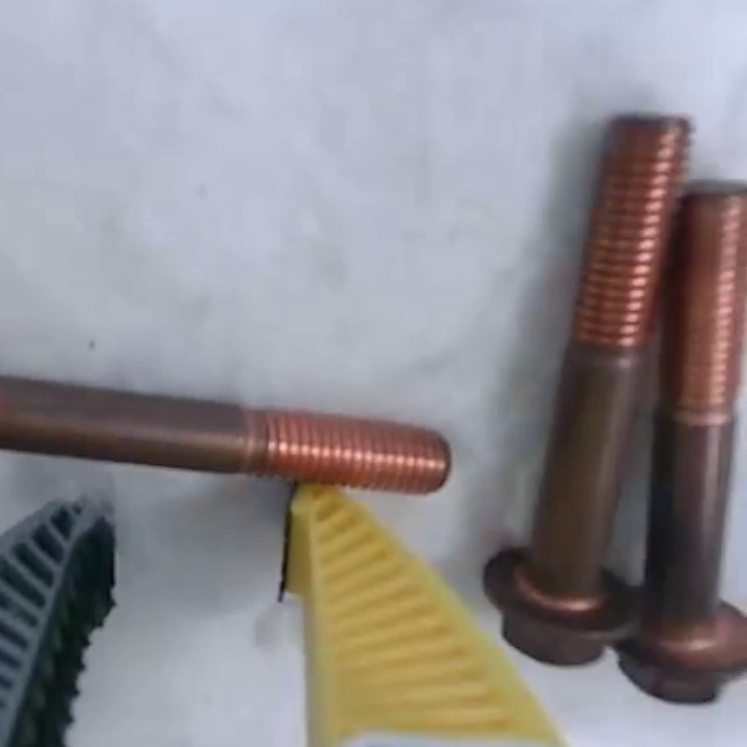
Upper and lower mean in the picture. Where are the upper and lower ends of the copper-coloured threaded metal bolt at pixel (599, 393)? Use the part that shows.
(650, 116) and (549, 662)
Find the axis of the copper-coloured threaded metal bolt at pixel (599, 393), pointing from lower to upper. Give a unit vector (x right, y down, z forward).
(0.08, -0.94, -0.35)
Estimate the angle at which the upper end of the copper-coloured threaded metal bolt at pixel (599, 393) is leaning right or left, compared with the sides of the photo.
10° right
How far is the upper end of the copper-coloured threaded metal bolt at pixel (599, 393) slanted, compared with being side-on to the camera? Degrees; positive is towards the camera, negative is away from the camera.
21
